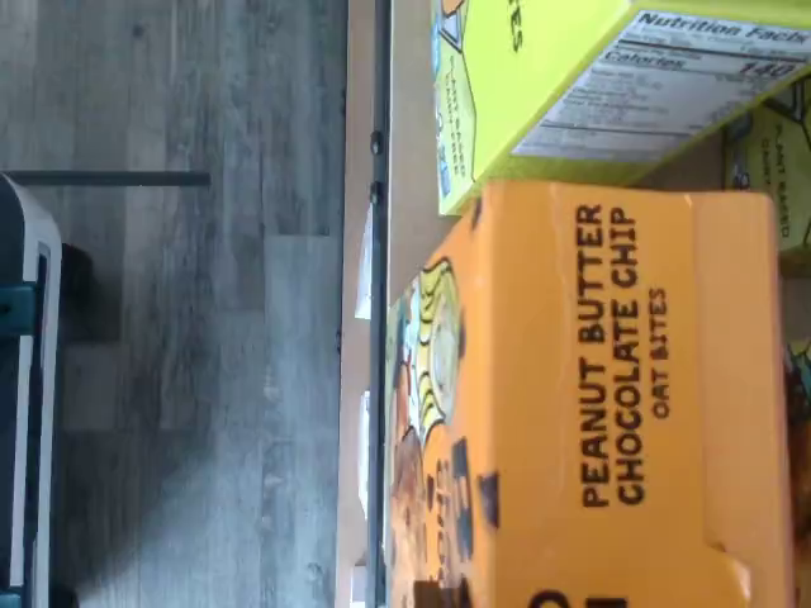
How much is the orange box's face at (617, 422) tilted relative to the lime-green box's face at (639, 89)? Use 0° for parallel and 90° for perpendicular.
89 degrees
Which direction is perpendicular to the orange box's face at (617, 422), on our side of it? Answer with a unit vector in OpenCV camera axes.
[0.06, -0.12, -0.99]
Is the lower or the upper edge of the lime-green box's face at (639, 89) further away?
Lower
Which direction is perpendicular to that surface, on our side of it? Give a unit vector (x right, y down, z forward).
[-0.02, 0.99, -0.14]
